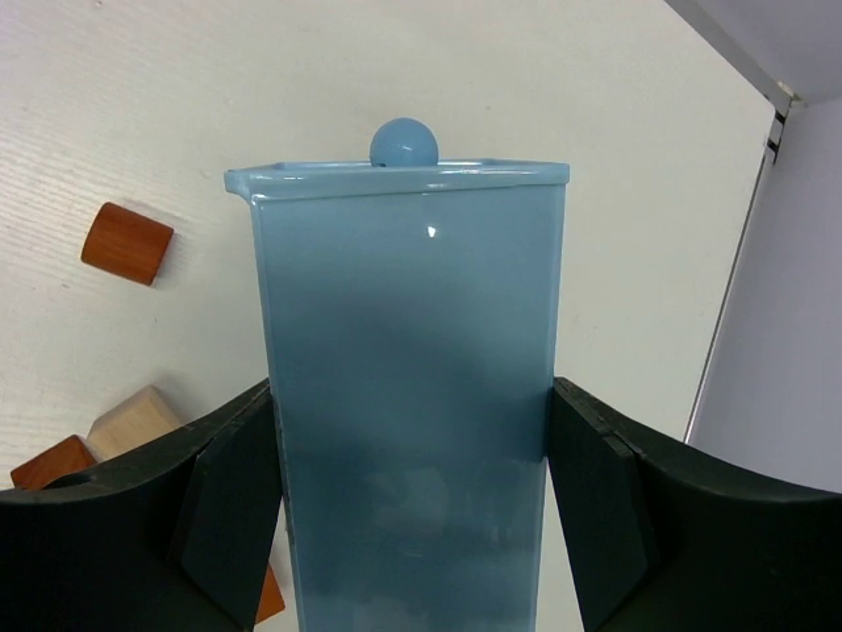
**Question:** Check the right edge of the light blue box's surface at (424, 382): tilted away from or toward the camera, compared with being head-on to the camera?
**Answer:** away

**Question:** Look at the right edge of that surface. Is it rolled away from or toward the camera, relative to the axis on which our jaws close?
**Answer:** away

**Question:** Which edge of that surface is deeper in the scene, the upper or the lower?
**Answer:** lower

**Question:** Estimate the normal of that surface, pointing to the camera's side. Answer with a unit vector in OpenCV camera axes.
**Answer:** [0.19, 0.26, -0.95]

